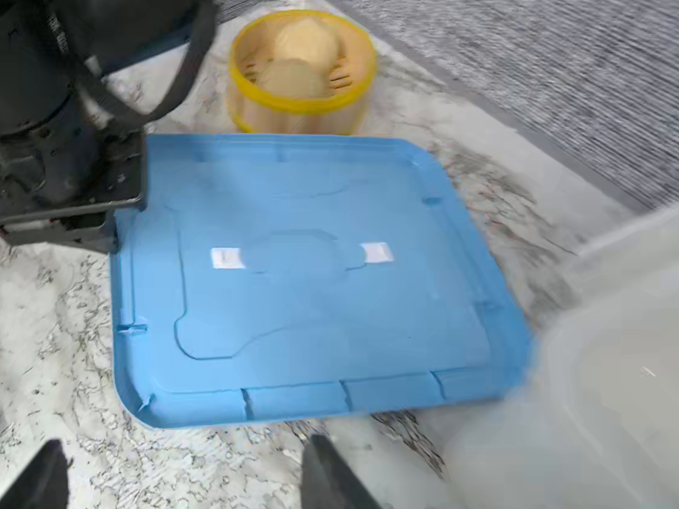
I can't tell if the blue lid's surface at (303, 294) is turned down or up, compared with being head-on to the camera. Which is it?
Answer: up
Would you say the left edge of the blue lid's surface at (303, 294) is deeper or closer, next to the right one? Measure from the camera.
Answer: closer
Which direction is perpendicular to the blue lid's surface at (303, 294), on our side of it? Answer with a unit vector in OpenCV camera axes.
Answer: (0.39, -0.49, -0.78)
